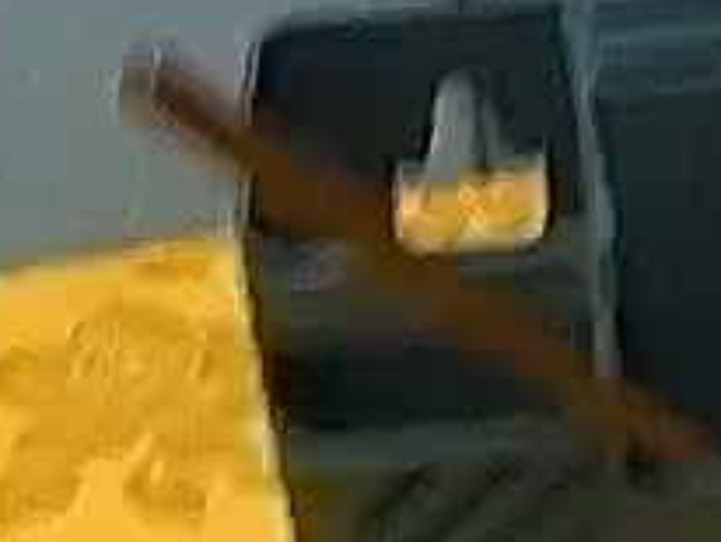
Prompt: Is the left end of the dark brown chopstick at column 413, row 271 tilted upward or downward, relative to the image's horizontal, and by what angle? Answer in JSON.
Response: {"direction": "up", "degrees": 35}

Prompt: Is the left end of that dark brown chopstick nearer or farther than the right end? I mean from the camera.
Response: Nearer.

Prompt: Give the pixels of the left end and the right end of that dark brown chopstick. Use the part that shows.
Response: column 128, row 65 and column 701, row 473

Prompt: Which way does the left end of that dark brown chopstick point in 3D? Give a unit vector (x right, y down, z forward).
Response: [-0.62, -0.43, -0.65]

